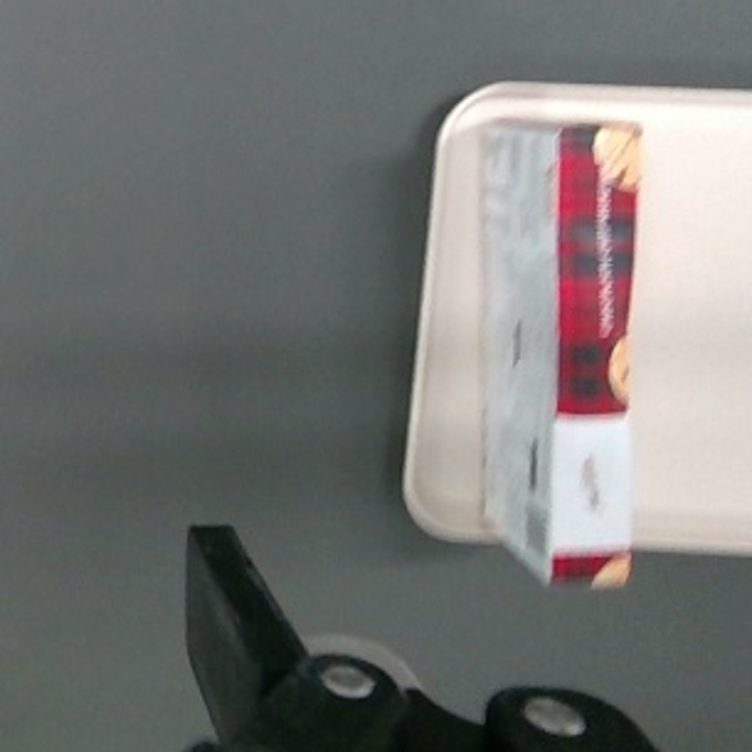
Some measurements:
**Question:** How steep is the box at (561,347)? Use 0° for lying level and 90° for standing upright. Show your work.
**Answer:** Ends: upper (562,121); lower (559,583)
Axis, lower to upper (right, down, forward): x=0.03, y=-0.98, z=-0.20
Up: x=0.35, y=0.29, z=-0.89
Result: 6°.

